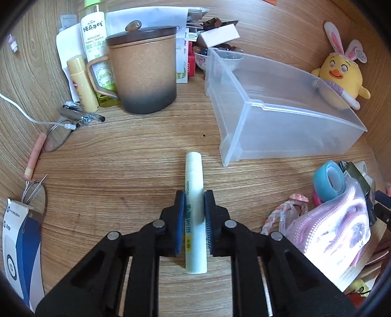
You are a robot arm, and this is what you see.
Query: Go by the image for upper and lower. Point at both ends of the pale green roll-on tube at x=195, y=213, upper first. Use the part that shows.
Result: x=194, y=152 and x=196, y=273
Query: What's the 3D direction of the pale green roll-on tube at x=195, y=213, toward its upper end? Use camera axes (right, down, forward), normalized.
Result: (-0.02, -0.79, 0.61)
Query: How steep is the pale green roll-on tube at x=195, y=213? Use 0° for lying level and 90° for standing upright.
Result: 3 degrees
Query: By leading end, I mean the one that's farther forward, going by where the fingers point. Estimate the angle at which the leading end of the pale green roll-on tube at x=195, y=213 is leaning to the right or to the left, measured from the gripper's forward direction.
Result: to the left by 1 degree
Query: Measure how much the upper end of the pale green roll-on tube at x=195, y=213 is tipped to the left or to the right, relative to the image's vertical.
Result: to the left by 1 degree
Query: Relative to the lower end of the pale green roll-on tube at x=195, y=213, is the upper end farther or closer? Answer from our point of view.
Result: farther
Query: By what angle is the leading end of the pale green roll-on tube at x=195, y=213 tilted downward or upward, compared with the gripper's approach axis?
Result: upward by 37 degrees
